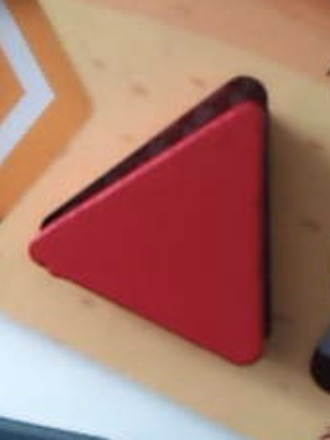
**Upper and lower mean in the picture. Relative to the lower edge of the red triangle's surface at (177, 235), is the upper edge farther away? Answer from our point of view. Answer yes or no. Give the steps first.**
Normal (right, down, forward): [-0.10, 0.19, -0.98]
Result: No

